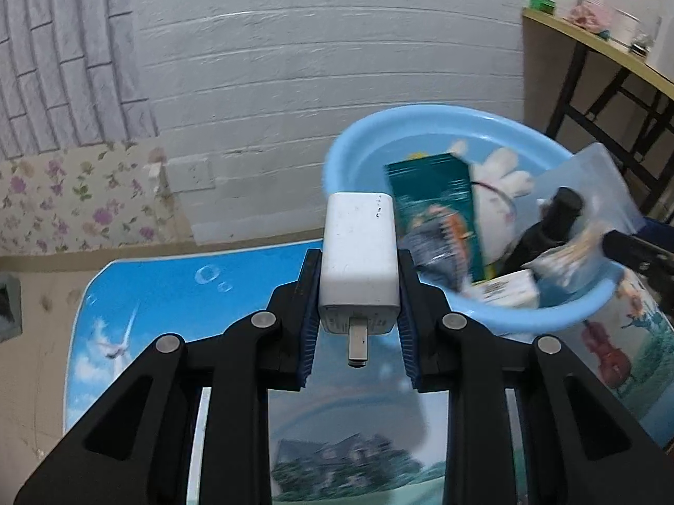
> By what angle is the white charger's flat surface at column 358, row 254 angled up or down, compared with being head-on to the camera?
27° up
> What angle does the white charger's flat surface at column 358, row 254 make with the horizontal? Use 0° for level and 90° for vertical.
12°
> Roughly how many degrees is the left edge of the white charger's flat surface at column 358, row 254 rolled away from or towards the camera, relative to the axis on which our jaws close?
4° towards
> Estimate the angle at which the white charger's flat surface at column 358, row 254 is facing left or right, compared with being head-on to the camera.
6° right
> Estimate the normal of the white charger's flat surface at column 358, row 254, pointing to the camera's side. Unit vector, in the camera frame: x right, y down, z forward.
x=0.04, y=-0.46, z=-0.88
